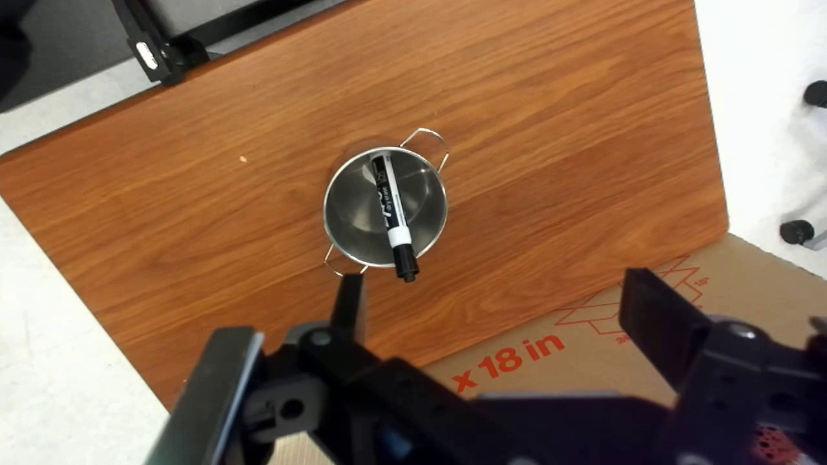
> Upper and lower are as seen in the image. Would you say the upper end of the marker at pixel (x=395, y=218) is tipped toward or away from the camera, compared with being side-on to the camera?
Away
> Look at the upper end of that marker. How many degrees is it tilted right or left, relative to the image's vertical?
14° left
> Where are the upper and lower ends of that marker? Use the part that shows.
(x=378, y=154) and (x=411, y=281)
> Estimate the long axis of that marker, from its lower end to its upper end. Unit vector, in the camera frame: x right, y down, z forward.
x=-0.24, y=-0.94, z=0.24
